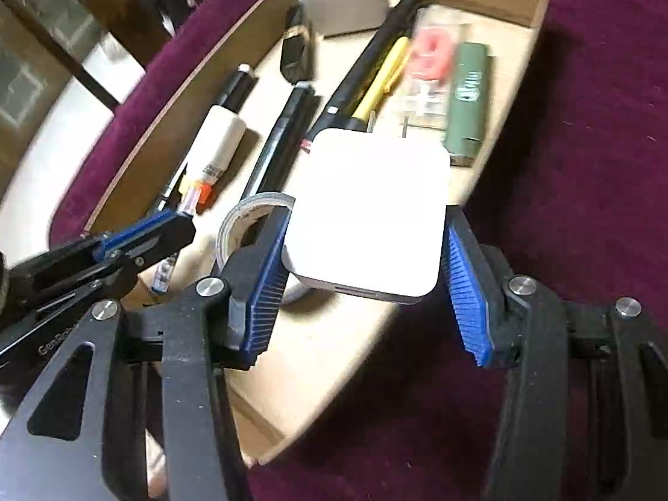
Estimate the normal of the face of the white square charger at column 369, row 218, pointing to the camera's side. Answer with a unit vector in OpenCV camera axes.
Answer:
[-0.12, -0.20, -0.97]
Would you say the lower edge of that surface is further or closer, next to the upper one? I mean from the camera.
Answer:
closer
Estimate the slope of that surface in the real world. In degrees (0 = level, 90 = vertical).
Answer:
14°
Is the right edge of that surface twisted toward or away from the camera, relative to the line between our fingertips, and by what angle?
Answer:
3° toward
